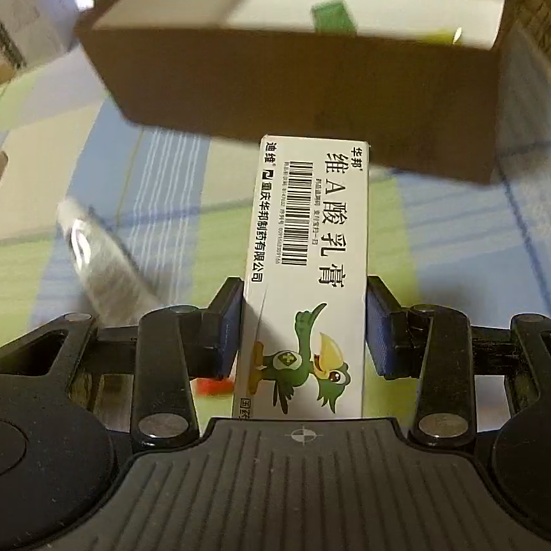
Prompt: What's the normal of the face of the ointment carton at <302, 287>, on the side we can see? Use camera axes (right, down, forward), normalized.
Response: [-0.06, -0.27, -0.96]

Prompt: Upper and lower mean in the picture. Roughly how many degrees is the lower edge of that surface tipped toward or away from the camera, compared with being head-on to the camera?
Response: toward by 14°

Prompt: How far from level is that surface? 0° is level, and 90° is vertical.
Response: 18°

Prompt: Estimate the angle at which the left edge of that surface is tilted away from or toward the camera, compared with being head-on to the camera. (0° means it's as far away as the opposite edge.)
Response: 0°

